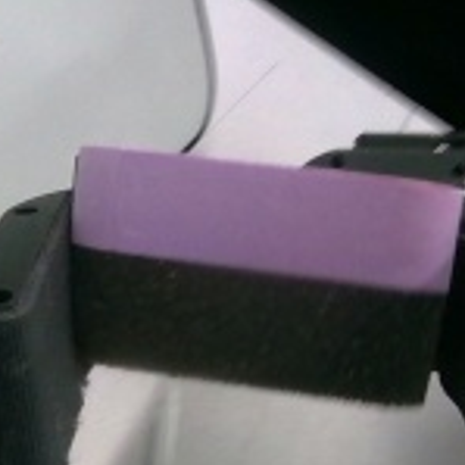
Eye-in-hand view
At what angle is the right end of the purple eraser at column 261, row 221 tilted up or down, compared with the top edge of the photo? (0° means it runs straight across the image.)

Down by 7 degrees

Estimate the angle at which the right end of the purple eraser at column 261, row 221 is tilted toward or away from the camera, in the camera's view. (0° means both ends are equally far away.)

Toward by 4 degrees

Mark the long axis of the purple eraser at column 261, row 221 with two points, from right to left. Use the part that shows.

column 455, row 245 and column 73, row 198

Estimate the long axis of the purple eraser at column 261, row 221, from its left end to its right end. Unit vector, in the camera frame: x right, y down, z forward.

x=0.99, y=0.12, z=-0.11

